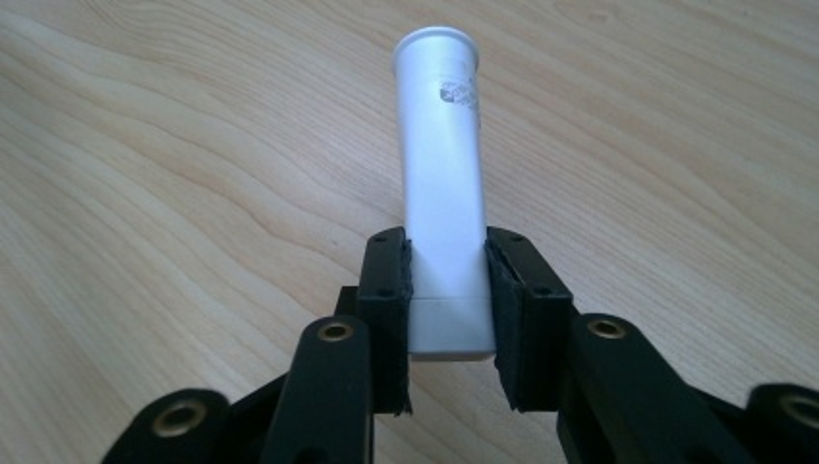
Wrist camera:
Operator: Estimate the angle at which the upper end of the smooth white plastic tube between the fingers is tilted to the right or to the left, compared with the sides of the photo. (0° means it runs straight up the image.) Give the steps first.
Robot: Ends: upper (x=435, y=27); lower (x=452, y=359)
Result: left by 3°
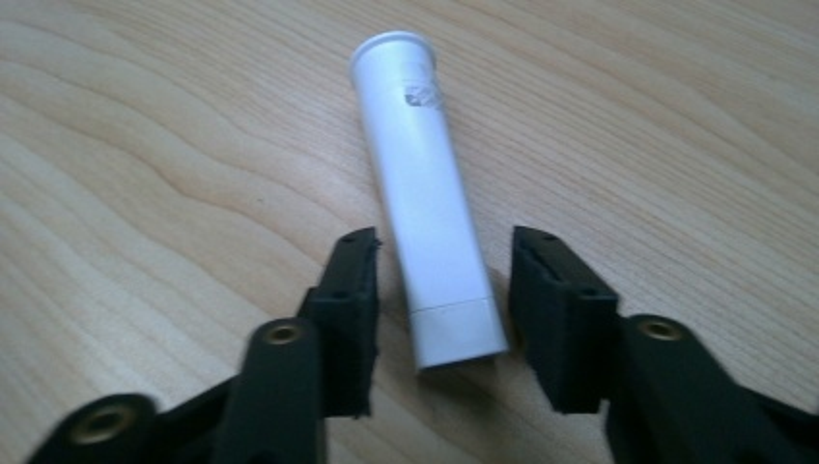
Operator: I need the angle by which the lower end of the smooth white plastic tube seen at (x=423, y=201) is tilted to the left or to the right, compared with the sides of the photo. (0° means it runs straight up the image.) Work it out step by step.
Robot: Ends: lower (x=463, y=360); upper (x=382, y=34)
Result: right by 14°
